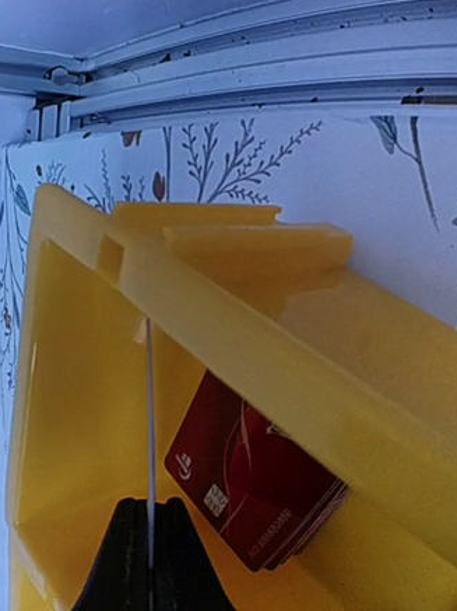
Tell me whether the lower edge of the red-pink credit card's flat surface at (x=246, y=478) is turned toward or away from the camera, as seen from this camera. away
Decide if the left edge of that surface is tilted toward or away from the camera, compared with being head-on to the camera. away
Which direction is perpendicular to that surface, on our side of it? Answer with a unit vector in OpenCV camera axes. x=-0.67, y=0.10, z=-0.74
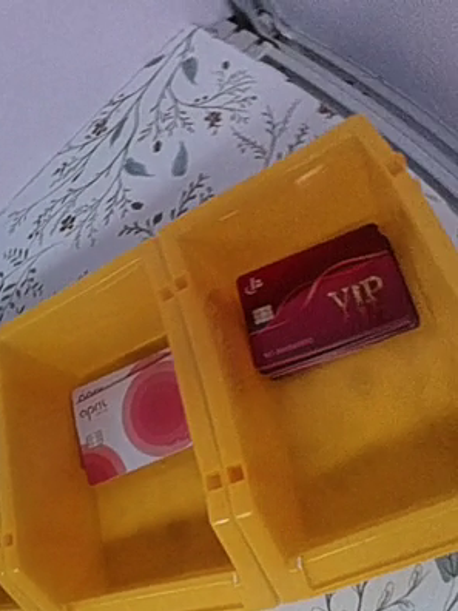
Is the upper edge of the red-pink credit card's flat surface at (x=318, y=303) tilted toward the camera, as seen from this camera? no
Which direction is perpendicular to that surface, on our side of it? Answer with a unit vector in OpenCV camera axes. x=-0.35, y=-0.36, z=-0.87
